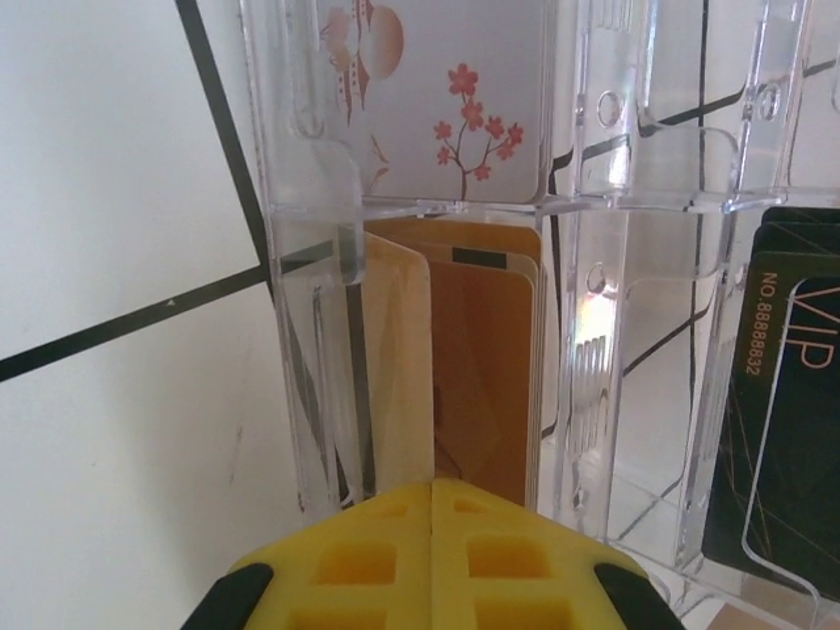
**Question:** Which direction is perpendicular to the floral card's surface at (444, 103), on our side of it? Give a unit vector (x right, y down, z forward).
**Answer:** (-0.63, 0.26, -0.73)

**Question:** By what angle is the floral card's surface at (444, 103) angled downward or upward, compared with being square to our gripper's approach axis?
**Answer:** Up by 7 degrees.

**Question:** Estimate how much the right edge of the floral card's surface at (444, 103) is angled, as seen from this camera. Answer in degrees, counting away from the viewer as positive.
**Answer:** -37

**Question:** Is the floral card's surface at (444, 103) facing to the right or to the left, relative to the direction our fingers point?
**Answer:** Left.

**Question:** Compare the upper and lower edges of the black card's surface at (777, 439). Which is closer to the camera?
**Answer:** Upper.

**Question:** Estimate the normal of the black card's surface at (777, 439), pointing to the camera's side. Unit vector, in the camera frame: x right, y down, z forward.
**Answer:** (-0.62, 0.18, -0.77)

